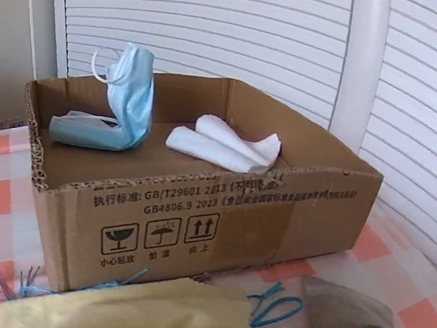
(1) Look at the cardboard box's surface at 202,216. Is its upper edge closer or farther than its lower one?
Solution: Closer
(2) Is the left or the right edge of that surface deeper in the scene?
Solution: Right
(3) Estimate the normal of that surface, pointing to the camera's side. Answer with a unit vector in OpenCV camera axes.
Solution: [0.47, 0.46, -0.76]
